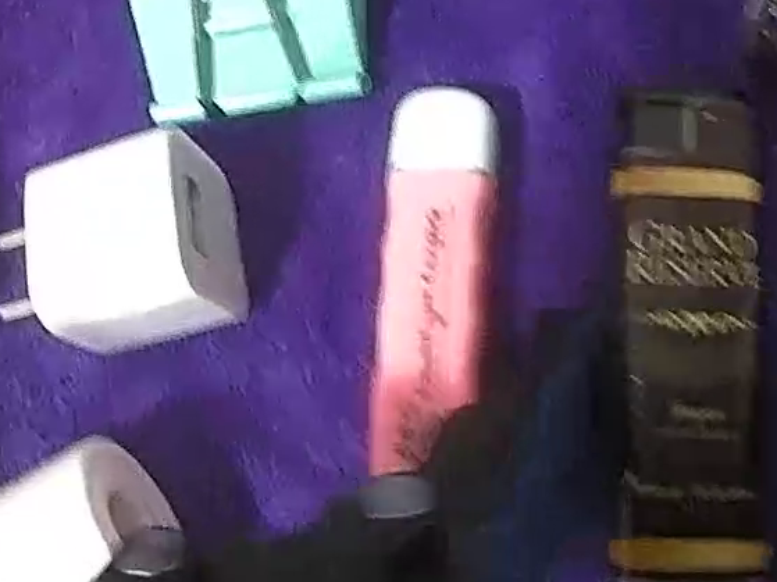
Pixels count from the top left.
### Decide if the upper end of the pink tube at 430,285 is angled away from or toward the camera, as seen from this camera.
away

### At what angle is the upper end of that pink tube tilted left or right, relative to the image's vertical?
right by 8 degrees

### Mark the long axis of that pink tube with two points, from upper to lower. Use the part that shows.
461,89 and 408,483

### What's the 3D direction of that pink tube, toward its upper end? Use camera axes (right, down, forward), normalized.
[0.16, -0.97, 0.21]

